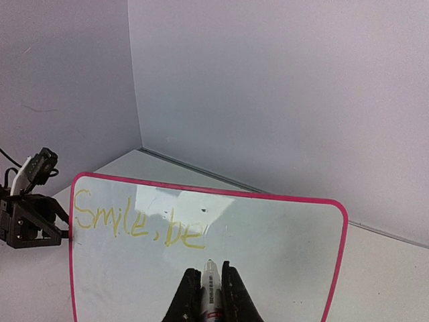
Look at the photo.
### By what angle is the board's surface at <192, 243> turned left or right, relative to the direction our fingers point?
Left by 12°.

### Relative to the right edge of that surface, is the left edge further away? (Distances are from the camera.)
Yes.

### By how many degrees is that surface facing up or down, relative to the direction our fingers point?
Up by 29°.

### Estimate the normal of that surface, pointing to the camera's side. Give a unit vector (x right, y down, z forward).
[-0.16, -0.05, -0.99]

